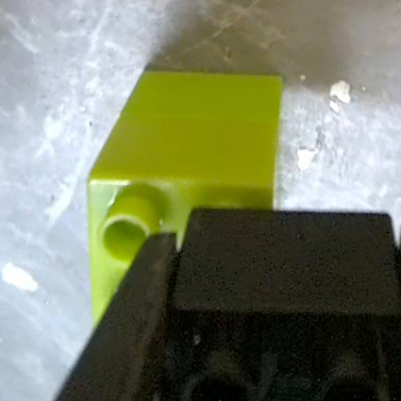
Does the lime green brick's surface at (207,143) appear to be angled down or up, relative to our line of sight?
up
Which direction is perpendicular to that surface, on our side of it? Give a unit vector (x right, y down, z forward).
[0.05, -0.86, -0.51]
